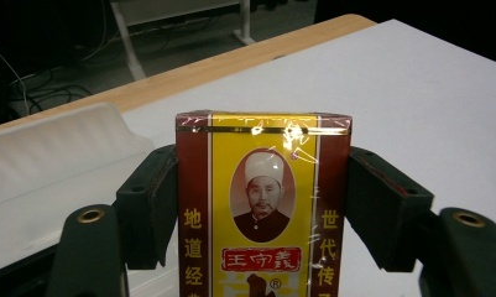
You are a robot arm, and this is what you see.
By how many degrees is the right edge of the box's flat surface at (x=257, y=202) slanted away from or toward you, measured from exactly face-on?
6° away
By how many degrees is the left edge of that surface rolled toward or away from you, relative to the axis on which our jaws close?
1° toward
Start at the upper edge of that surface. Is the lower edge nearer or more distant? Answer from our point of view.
more distant
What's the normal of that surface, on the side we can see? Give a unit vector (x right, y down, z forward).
(0.06, 0.11, -0.99)
